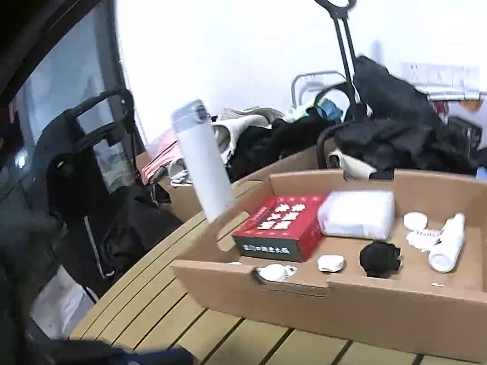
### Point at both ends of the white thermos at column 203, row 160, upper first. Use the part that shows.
column 187, row 102 and column 222, row 217

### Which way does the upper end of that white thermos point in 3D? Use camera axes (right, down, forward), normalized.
[-0.29, -0.91, -0.29]

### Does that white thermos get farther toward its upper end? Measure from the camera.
No

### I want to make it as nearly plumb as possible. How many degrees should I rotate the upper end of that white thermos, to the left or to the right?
Turn it 2 degrees to the left

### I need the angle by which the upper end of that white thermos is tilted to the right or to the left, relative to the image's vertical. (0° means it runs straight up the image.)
17 degrees to the left

